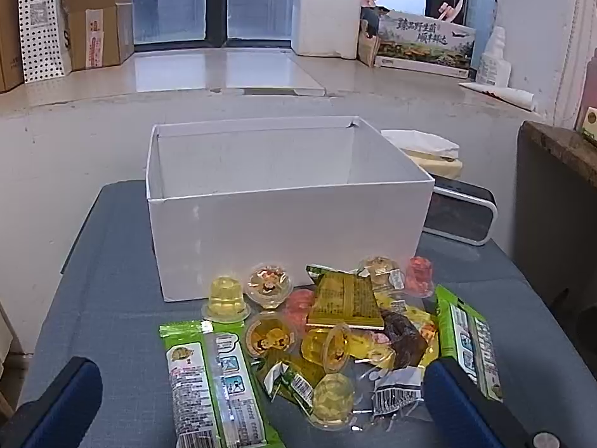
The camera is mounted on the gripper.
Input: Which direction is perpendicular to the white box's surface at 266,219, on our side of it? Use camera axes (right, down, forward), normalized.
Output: [0.28, 0.55, -0.79]
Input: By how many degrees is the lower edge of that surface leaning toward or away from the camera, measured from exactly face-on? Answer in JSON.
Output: {"direction": "away", "degrees": 33}
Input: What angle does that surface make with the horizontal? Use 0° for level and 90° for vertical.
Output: 89°
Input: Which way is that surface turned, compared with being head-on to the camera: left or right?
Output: Right
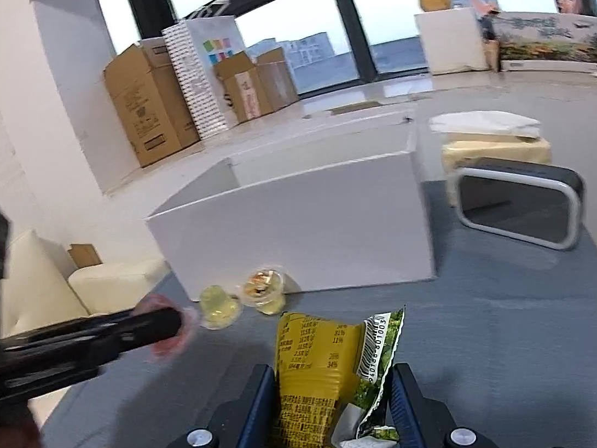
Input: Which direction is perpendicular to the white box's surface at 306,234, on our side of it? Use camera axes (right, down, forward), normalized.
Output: [-0.28, 0.49, -0.83]
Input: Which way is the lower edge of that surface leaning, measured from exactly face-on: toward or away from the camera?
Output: Away
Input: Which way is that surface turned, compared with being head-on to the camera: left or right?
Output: Left
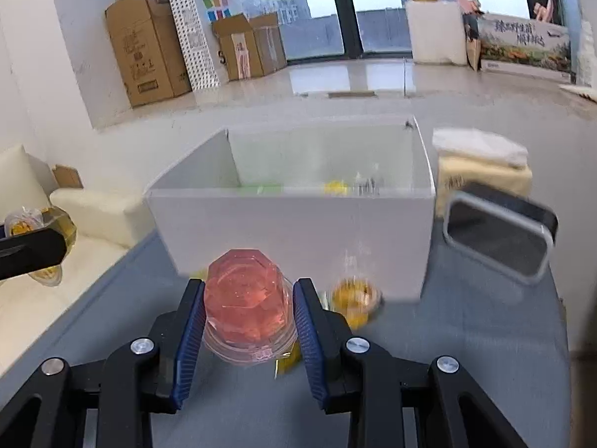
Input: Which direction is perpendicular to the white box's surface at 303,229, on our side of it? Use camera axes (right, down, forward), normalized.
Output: [-0.25, 0.59, -0.76]
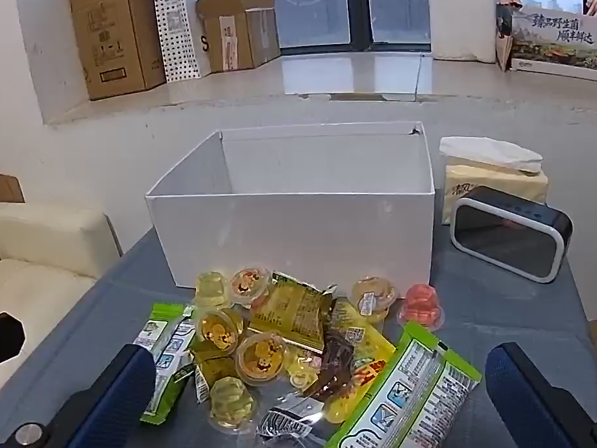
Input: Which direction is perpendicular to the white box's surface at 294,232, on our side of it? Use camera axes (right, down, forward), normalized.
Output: [-0.21, 0.54, -0.82]
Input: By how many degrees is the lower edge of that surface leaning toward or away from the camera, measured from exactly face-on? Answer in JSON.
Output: {"direction": "away", "degrees": 35}
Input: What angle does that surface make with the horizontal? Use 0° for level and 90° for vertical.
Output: 90°
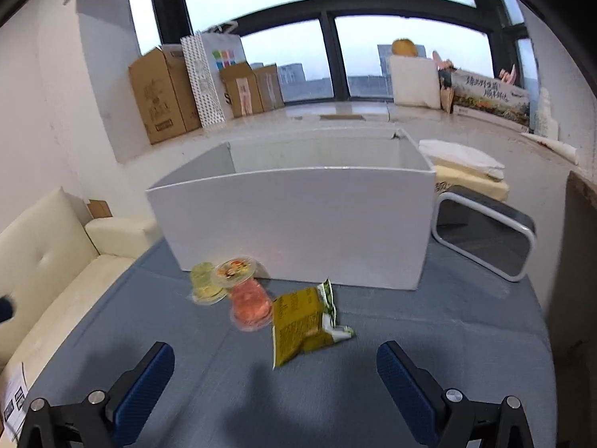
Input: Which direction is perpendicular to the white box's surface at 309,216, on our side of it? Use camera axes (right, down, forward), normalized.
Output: [-0.23, 0.53, -0.82]
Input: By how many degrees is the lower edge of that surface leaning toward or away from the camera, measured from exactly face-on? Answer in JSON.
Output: {"direction": "away", "degrees": 31}
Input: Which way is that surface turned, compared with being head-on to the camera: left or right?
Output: Left
